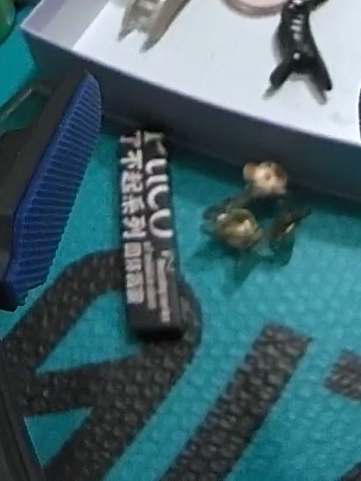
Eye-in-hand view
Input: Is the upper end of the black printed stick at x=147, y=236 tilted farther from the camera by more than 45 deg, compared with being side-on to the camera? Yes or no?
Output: no
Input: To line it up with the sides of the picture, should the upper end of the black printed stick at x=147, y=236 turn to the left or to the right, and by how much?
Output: turn it 6 deg right
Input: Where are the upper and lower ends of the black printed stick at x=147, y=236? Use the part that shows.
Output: x=138, y=130 and x=159, y=341
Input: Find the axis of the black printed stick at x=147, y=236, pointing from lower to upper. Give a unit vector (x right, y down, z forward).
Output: [-0.11, -0.93, 0.35]
